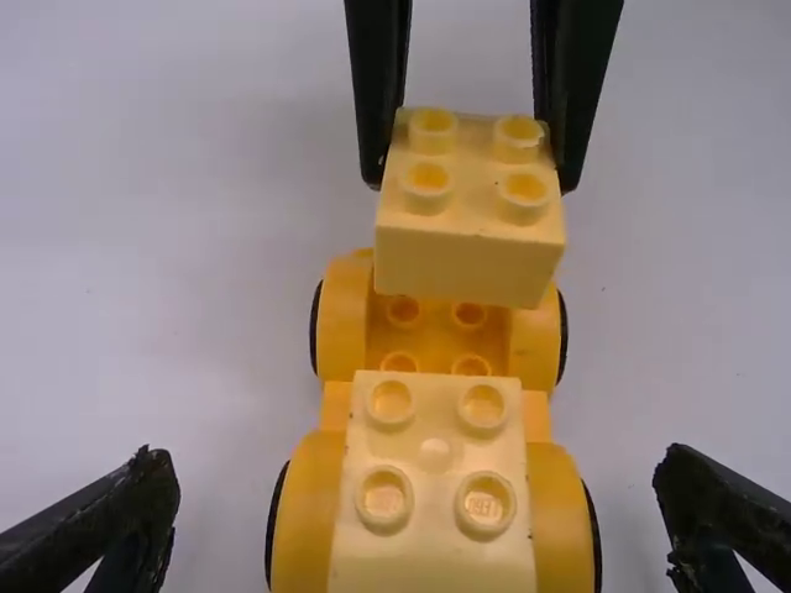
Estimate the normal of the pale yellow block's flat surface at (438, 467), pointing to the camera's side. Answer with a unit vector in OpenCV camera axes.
x=-0.04, y=-0.58, z=-0.81
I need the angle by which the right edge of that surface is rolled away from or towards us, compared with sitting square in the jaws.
Towards us by 1 degree.
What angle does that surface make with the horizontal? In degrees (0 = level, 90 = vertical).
0 degrees.
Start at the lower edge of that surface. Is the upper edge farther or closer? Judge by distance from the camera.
Farther.
